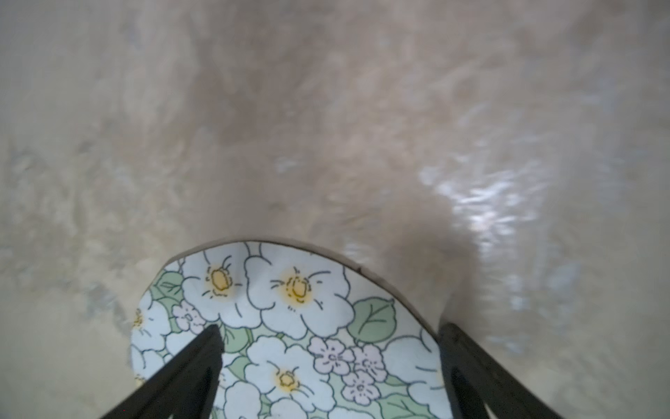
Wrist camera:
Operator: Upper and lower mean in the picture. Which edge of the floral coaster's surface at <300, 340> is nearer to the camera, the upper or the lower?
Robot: The upper edge
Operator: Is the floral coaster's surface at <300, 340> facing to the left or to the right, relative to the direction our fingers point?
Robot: To the left
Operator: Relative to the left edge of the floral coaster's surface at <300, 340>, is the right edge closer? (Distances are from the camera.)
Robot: Yes
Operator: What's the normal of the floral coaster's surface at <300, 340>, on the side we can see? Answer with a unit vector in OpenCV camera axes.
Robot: (-0.18, 0.25, -0.95)
